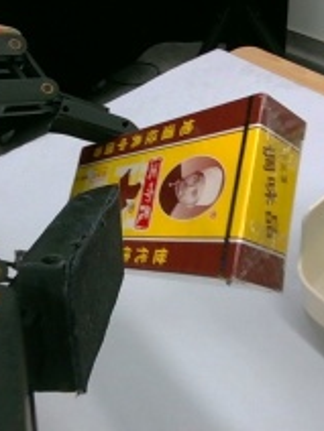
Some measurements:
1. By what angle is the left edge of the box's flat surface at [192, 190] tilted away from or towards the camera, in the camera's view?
away from the camera by 50°
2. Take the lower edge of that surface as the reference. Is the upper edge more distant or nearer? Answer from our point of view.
more distant
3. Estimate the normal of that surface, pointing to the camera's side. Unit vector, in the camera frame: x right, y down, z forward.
[-0.77, -0.26, -0.58]
